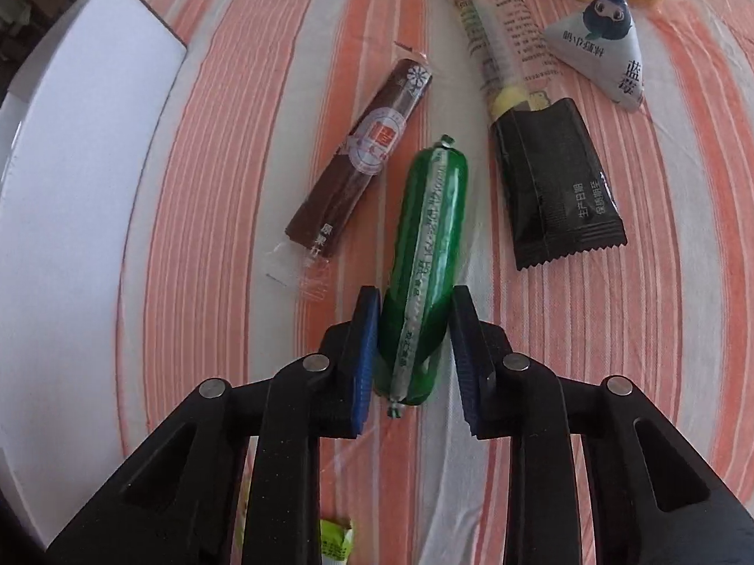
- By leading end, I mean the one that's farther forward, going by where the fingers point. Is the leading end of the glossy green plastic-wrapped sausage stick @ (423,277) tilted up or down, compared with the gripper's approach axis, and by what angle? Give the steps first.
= Ends: upper (445,135); lower (397,417)
Axis, lower to upper (right, down, forward): x=0.18, y=-0.98, z=0.01
Fingers: x=0.09, y=-0.46, z=0.89
Result: 61° up
